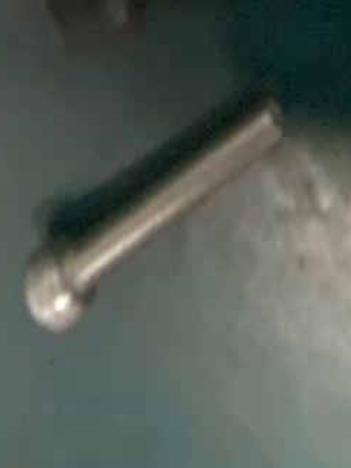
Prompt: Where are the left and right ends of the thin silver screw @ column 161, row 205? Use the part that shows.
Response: column 28, row 307 and column 282, row 113

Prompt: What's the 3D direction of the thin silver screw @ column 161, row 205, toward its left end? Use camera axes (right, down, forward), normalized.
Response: [-0.76, 0.47, 0.45]

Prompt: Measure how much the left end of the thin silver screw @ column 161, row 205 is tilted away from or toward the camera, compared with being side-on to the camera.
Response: away by 27 deg

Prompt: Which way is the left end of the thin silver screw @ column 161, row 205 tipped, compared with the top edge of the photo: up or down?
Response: down

